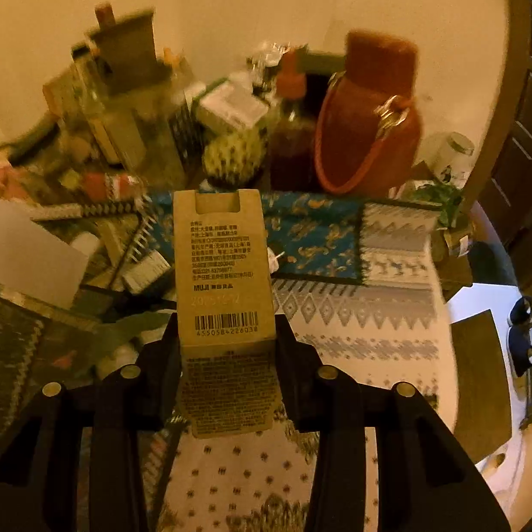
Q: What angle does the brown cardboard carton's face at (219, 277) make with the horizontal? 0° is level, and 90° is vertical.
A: 25 degrees
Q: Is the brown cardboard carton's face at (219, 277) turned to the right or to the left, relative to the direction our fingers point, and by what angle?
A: to the right by 3 degrees
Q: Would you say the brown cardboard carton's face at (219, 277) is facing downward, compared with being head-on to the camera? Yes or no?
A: no
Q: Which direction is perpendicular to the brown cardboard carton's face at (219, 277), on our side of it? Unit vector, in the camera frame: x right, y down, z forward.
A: (0.19, -0.19, -0.96)
